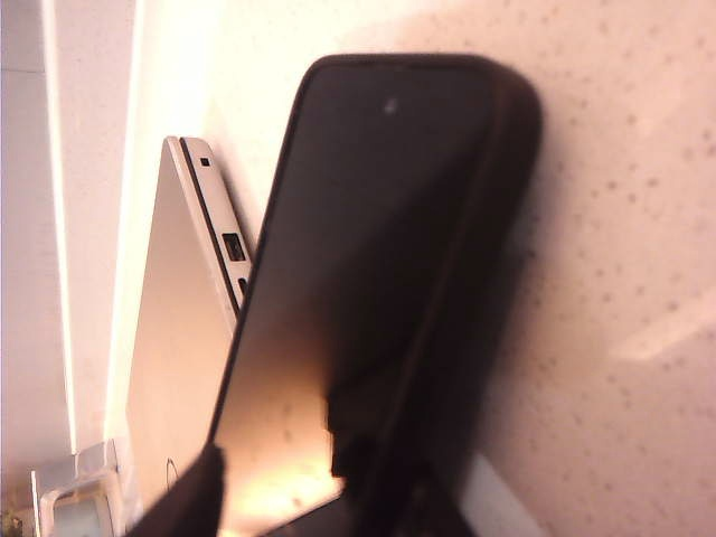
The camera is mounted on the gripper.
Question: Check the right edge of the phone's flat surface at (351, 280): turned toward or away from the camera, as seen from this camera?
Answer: toward the camera

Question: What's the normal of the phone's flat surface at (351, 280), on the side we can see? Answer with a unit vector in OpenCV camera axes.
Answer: x=-0.77, y=-0.01, z=-0.63

